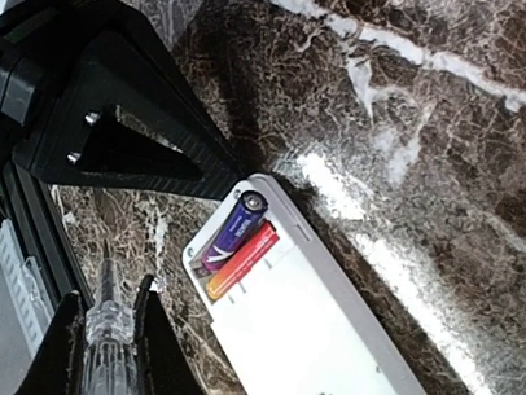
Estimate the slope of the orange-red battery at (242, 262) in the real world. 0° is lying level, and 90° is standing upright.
5°
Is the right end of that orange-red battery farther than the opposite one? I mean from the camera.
no
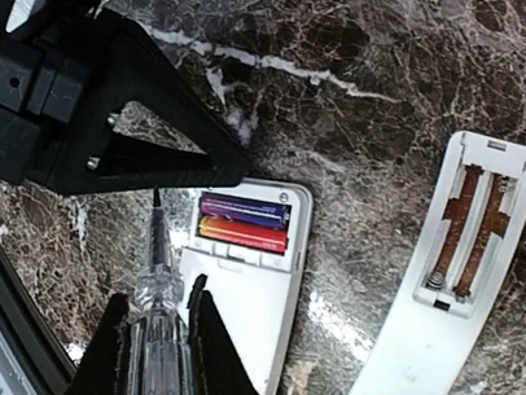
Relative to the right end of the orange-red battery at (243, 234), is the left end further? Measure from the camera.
yes
